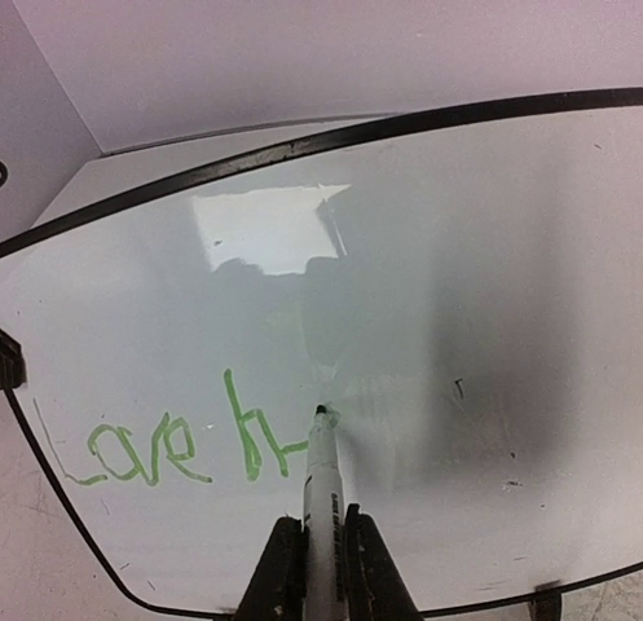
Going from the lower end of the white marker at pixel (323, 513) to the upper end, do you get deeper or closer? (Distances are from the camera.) Deeper
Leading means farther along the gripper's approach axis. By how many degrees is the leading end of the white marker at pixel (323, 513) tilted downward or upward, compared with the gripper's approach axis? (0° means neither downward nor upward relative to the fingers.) 17° downward
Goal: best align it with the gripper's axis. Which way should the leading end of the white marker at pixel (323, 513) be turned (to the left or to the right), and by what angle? Turn it 1° to the right
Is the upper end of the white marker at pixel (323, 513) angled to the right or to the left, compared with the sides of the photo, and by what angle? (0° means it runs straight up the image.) 2° to the left
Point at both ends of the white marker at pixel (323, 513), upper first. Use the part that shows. (320, 405) and (326, 620)
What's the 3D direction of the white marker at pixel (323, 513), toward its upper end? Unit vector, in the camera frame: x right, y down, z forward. x=-0.01, y=-0.15, z=0.99
